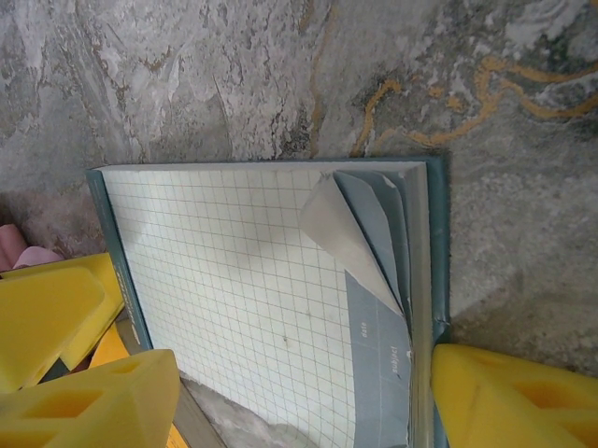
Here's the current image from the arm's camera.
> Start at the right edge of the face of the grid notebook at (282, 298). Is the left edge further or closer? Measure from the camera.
further
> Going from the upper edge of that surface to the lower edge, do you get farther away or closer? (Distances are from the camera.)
farther away
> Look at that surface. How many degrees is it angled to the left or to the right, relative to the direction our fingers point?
left by 37 deg
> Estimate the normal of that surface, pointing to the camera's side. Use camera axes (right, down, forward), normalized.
[-0.60, 0.33, -0.73]
